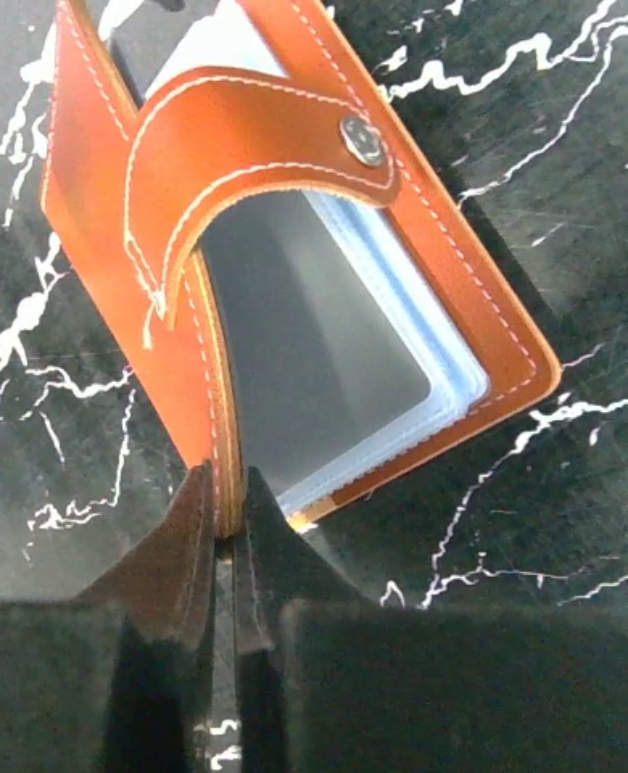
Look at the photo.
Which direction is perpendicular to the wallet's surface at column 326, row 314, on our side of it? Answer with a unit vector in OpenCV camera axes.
(-0.48, 0.18, -0.86)

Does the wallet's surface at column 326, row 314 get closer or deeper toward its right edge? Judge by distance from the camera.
Closer

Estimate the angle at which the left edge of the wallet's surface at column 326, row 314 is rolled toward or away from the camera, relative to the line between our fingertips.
36° away

